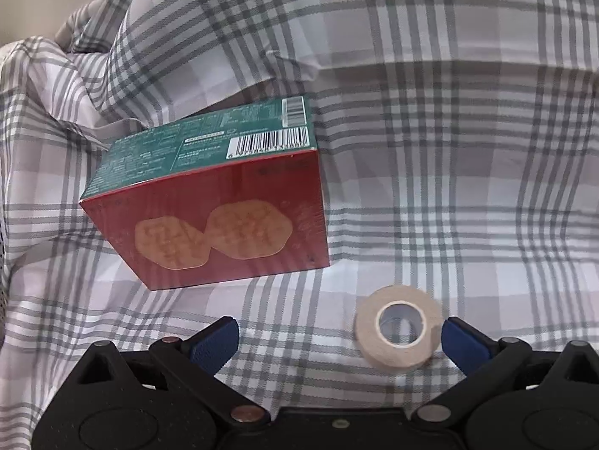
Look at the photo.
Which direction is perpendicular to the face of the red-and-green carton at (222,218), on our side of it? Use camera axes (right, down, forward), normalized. (0.07, 0.72, -0.69)
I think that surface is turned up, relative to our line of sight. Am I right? No.
